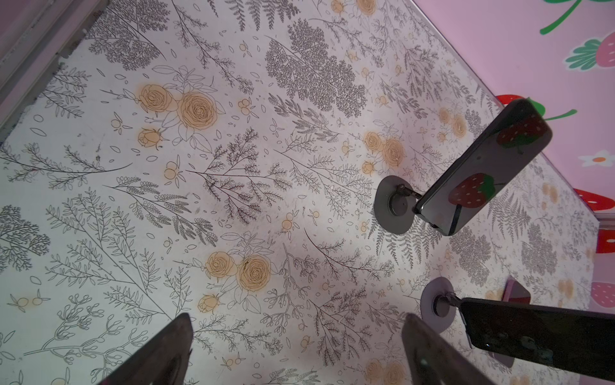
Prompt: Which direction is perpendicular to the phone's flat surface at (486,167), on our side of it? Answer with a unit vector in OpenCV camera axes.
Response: x=0.10, y=0.37, z=-0.92

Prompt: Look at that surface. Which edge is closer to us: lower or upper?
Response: Upper

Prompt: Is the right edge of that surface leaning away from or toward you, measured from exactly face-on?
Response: Away

